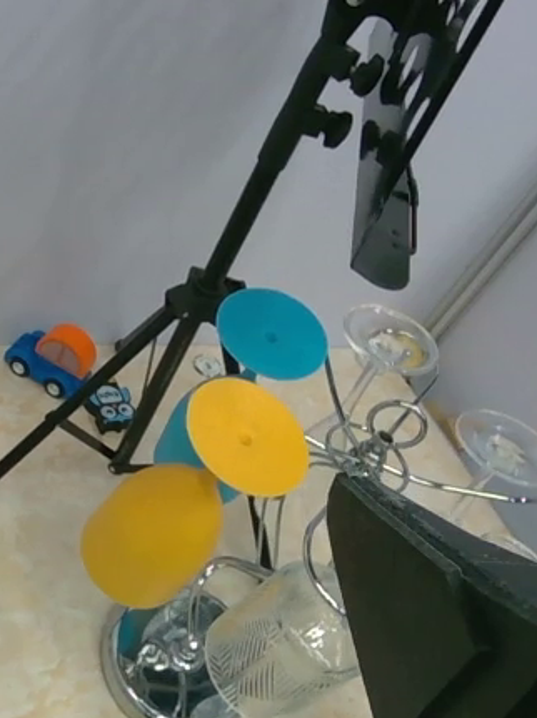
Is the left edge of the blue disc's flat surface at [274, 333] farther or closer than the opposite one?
closer

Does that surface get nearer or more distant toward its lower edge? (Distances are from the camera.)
nearer

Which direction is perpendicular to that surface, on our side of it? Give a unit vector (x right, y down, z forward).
x=0.32, y=-0.61, z=-0.72

